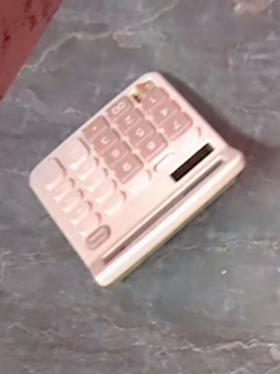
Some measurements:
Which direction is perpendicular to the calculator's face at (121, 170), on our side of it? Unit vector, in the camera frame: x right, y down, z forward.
[-0.49, -0.66, -0.56]
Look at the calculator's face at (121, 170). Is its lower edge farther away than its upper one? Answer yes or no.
no
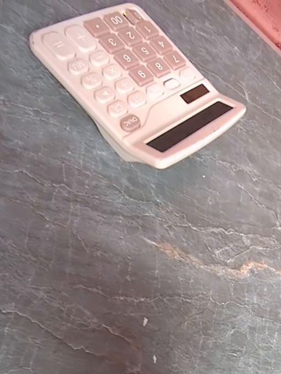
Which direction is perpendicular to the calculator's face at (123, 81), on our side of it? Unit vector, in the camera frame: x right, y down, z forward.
[0.20, -0.60, -0.78]
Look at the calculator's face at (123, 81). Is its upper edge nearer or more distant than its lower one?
more distant
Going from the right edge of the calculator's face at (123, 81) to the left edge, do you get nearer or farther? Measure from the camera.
nearer
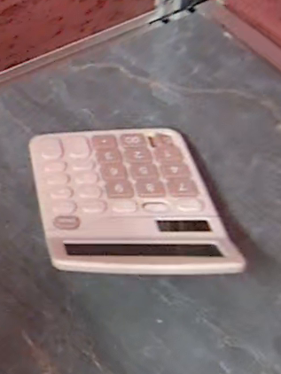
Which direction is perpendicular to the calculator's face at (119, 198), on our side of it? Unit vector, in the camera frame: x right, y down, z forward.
[0.09, -0.69, -0.72]
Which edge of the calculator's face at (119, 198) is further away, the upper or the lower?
upper
